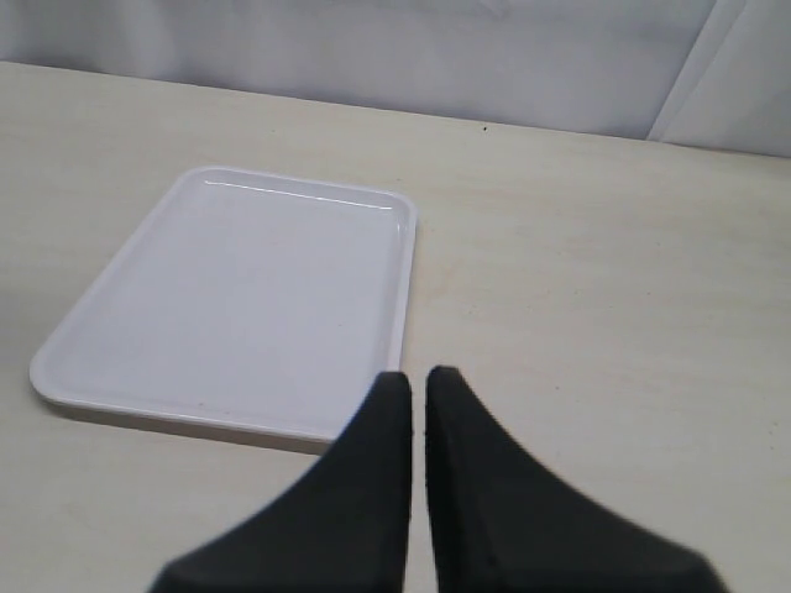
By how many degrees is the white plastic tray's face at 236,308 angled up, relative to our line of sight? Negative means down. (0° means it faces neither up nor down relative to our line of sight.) 49
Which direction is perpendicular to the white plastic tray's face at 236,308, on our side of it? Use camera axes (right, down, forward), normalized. [0.13, -0.77, -0.62]
